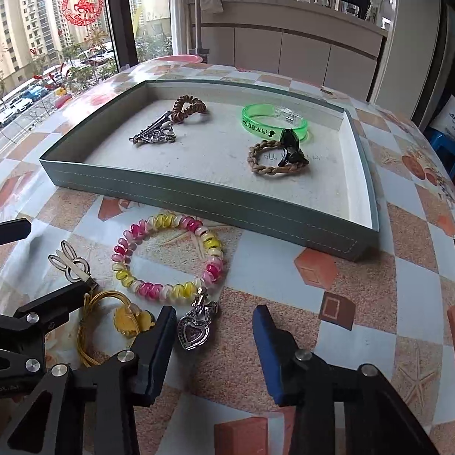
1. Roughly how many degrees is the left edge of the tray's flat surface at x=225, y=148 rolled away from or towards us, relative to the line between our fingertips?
away by 1 degree
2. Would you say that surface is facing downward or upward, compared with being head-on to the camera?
up
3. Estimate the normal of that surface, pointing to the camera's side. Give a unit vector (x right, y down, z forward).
x=0.04, y=-0.60, z=-0.80
